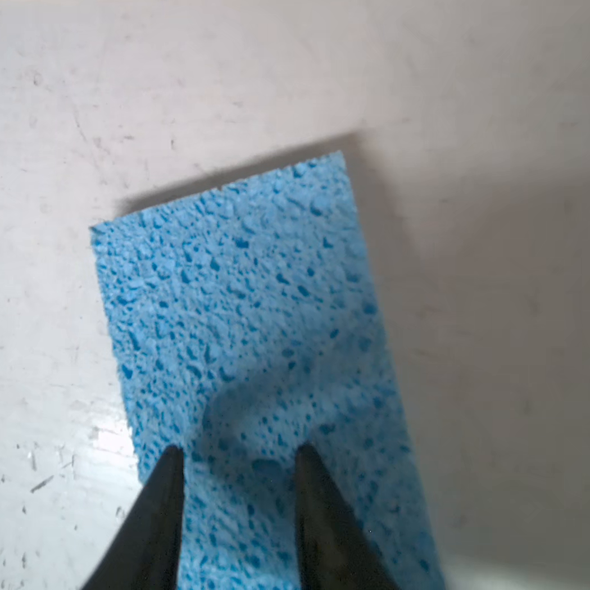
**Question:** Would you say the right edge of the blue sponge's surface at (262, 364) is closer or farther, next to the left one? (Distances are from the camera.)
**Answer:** Closer.

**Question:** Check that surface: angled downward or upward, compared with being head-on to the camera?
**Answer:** Down.

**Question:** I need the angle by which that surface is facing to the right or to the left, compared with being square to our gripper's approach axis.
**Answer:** 18 deg left.

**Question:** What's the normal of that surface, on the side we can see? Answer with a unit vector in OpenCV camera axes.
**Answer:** x=-0.14, y=0.12, z=-0.98

